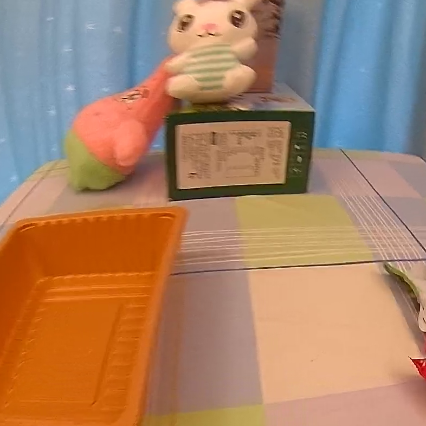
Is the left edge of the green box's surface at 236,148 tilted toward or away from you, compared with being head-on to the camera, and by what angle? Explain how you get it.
Normal (right, down, forward): (0.02, 0.41, -0.91)
Result: 4 deg toward
